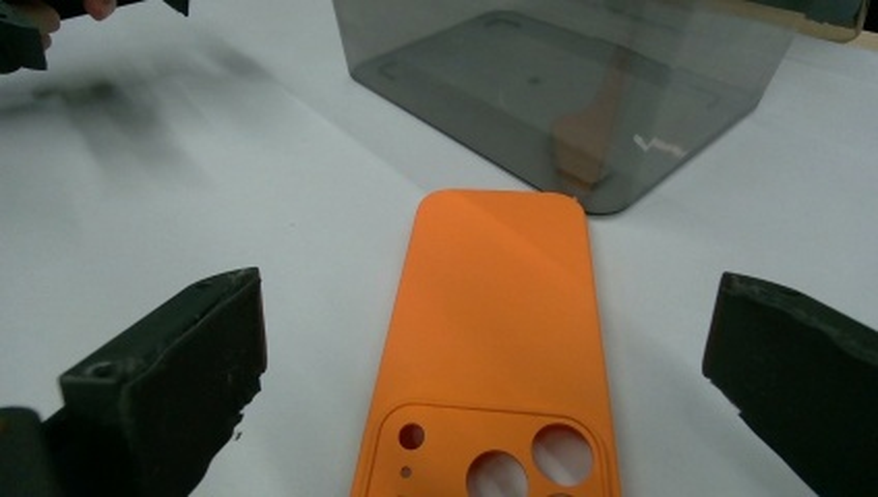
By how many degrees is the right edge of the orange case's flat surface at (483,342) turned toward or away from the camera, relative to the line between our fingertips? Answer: 4 degrees toward the camera.
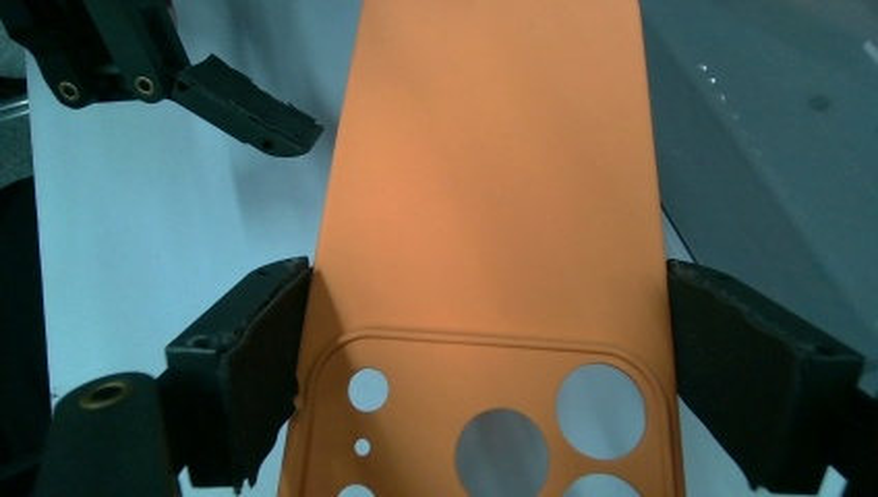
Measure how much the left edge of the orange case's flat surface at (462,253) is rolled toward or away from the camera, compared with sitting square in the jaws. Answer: 2 degrees away from the camera.
